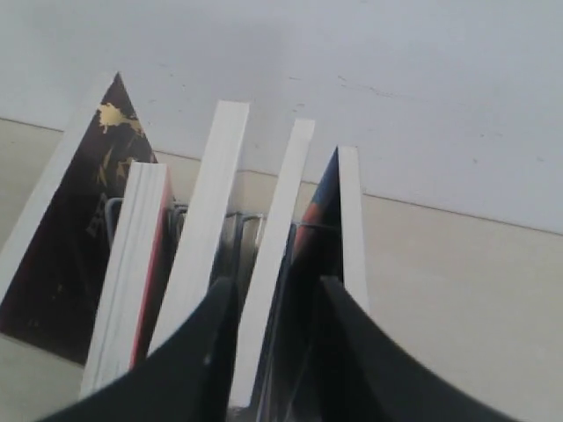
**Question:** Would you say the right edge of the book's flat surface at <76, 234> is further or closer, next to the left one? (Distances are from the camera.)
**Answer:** further

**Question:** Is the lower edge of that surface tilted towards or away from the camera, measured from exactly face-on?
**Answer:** away

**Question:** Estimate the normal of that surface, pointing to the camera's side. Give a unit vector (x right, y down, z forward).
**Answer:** (0.99, 0.13, -0.10)

